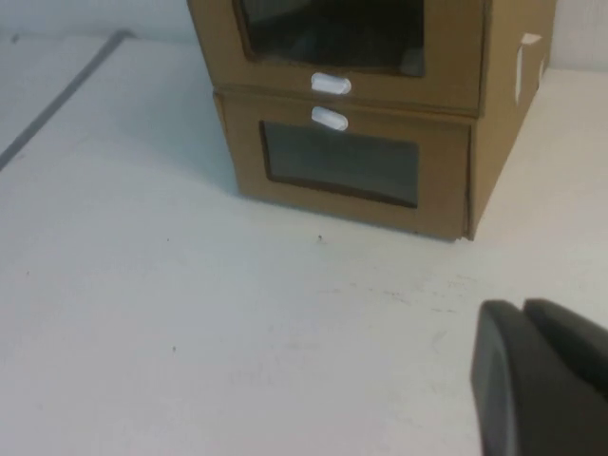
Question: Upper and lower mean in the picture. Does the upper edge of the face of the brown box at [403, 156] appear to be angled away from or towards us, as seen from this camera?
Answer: Towards.

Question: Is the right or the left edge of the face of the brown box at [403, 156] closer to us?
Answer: Right.

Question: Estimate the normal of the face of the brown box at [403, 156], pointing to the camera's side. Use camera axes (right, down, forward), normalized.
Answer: [-0.47, 0.68, -0.57]

